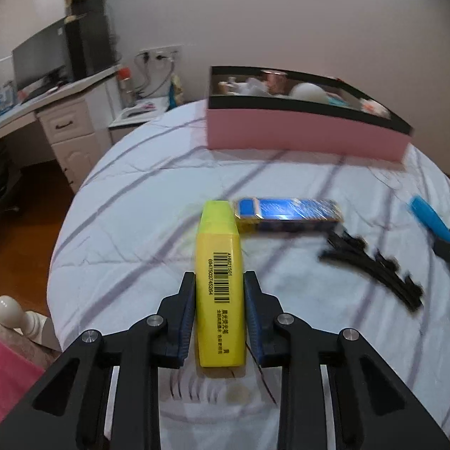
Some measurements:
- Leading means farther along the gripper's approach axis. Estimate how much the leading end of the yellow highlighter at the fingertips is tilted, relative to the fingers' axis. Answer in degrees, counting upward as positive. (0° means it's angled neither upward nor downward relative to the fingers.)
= 48
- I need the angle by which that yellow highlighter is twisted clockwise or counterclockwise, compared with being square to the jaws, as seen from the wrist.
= CCW by 1°.
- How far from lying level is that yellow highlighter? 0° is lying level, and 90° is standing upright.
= 15°.
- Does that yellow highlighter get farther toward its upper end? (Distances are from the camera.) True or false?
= True.
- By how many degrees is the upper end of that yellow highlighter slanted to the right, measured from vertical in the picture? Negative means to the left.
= -1
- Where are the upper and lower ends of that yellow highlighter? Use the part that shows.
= (218, 200) and (221, 366)
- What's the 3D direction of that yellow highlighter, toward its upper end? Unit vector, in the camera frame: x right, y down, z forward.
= x=-0.03, y=-0.90, z=0.43
